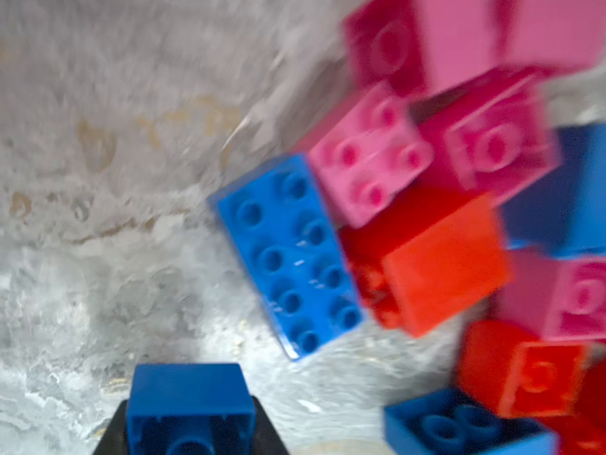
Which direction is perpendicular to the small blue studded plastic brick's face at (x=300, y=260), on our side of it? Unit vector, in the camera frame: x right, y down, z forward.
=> [0.45, 0.15, -0.88]
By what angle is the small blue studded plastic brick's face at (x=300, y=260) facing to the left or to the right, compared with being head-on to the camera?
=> 27° right
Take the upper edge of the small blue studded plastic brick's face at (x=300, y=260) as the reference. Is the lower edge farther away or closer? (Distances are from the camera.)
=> Farther away
